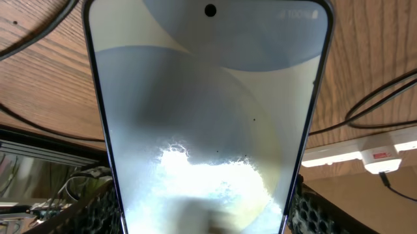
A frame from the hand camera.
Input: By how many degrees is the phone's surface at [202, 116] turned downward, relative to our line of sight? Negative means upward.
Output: 23
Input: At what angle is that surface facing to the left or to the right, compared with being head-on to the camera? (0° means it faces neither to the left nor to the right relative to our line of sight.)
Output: 2° to the left
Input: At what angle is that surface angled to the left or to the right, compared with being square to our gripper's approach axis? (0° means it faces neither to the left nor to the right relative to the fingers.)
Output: 0°
